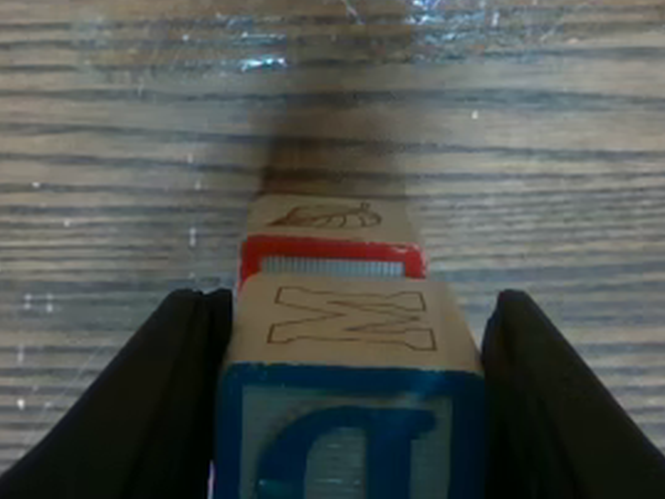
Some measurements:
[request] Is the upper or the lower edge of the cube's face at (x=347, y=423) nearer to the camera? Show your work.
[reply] Normal (right, down, forward): [0.00, 0.12, -0.99]
Result: upper
